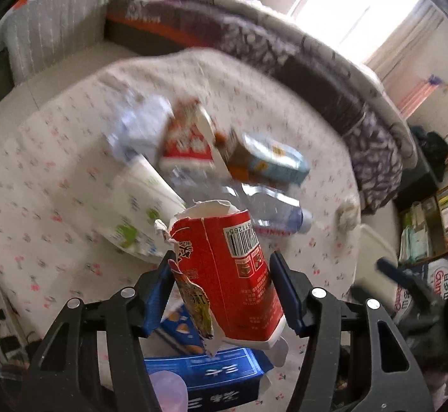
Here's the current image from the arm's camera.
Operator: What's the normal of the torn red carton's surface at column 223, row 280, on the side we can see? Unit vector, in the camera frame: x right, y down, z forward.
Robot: (-0.17, -0.01, -0.99)
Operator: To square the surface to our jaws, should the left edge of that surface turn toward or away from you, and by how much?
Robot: turn it 10 deg toward me
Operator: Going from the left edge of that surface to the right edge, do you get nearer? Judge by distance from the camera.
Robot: yes
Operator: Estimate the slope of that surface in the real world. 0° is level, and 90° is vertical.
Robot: 36 deg
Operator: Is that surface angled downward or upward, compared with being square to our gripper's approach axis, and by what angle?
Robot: 15 deg upward
